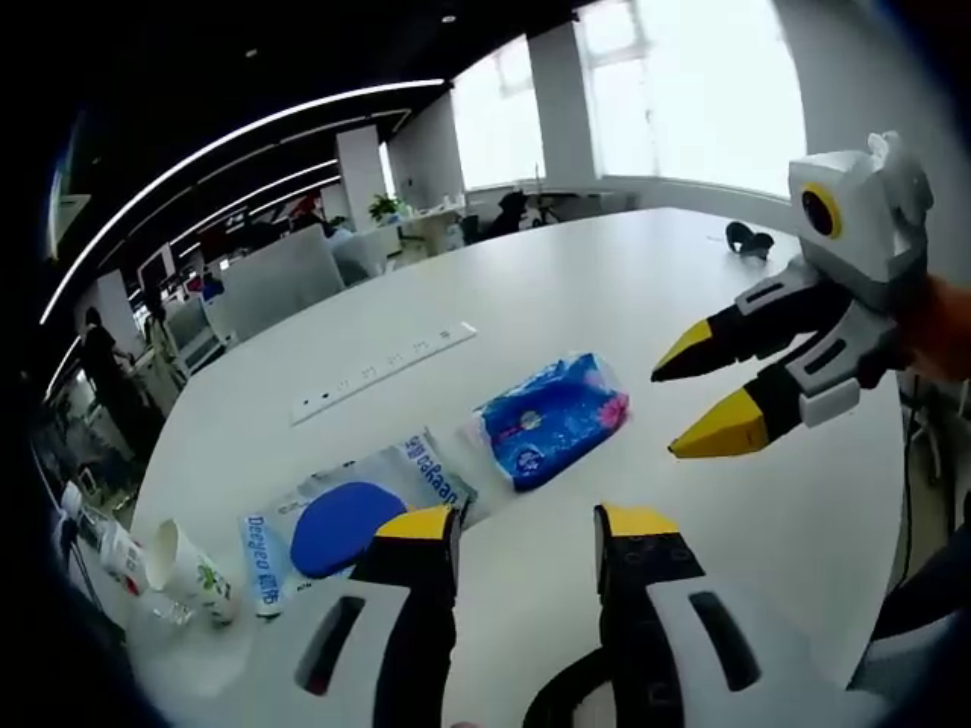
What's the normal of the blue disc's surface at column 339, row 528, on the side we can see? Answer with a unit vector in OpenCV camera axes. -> (-0.14, -0.81, -0.57)
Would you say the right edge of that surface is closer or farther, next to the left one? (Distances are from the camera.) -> Closer.
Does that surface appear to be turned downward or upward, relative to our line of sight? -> Up.
